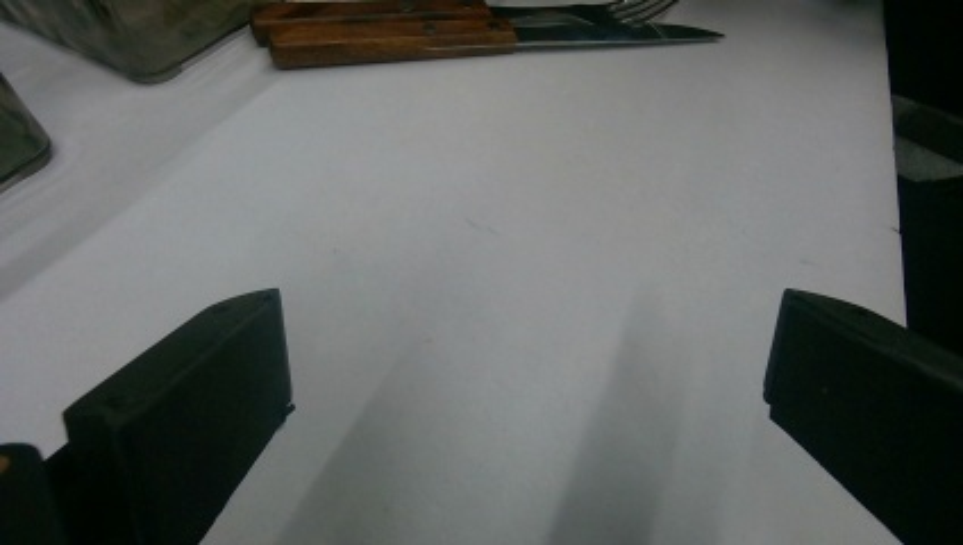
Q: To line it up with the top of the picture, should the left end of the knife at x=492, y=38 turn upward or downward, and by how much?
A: turn it up by 1°
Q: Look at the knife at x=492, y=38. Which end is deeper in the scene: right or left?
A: right
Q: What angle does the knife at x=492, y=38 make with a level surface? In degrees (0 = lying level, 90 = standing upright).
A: 3°
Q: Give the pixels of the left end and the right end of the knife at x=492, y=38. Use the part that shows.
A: x=269, y=44 and x=721, y=34
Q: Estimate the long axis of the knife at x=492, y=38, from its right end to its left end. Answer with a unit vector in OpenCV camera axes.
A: x=-0.95, y=0.16, z=-0.28
